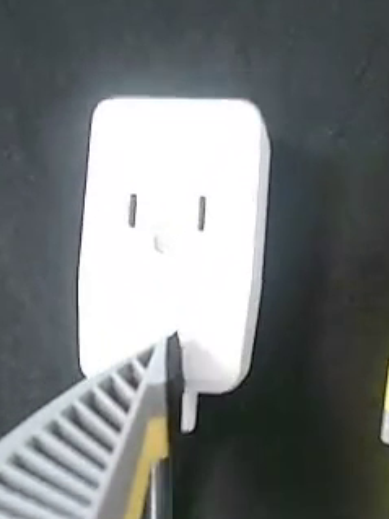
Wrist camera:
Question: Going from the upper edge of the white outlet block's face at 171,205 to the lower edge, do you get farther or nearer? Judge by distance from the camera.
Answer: nearer

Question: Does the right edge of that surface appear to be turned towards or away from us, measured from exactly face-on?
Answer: towards us

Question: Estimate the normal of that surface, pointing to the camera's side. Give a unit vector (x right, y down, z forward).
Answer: x=-0.19, y=-0.18, z=-0.97

